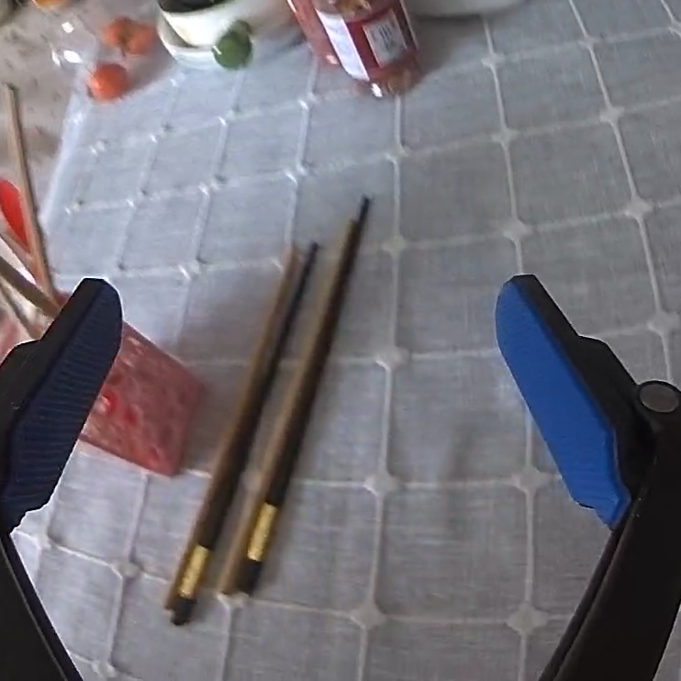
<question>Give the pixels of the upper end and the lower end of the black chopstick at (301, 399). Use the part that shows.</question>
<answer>(365, 196) and (232, 596)</answer>
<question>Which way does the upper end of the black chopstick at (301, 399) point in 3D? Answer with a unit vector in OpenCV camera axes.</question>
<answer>[0.27, -0.91, 0.30]</answer>
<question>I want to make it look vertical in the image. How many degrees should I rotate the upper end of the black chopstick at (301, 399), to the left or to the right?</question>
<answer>Turn it left by 18 deg</answer>
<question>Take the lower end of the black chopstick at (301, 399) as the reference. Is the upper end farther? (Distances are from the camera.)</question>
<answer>Yes</answer>
